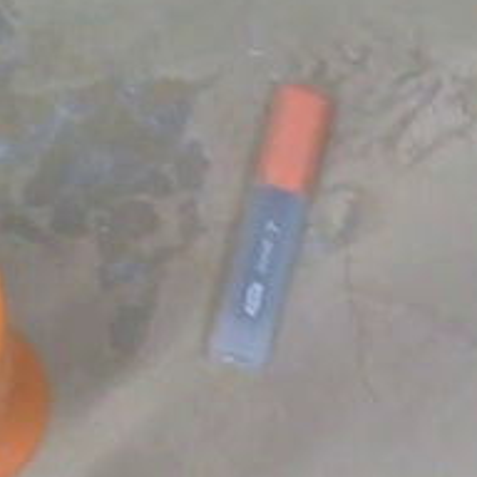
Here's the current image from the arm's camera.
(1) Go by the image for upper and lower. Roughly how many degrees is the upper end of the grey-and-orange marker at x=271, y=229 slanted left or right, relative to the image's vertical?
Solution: 14° right.
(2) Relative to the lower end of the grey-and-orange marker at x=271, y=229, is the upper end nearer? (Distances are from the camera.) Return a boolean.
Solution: False
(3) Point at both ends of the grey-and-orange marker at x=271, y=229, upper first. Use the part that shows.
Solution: x=307, y=87 and x=237, y=365
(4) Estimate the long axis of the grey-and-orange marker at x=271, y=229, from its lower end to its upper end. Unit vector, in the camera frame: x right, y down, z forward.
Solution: (0.26, -0.94, 0.24)
